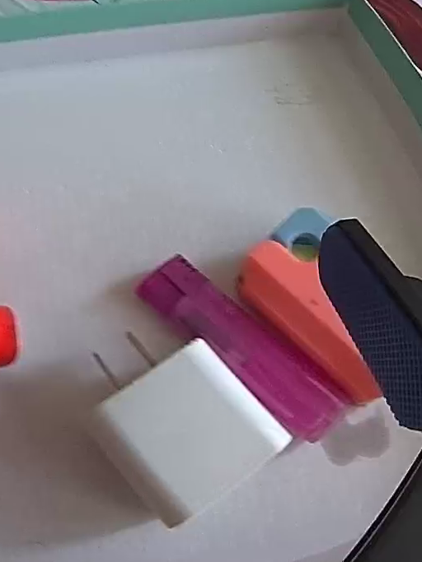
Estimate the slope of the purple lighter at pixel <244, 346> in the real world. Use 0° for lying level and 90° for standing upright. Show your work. Ends: left <154, 266>; right <334, 422>
Axis, right to left (right, down, forward): x=-0.73, y=-0.67, z=0.12
Up: x=0.14, y=-0.35, z=-0.93
Result: 1 degree
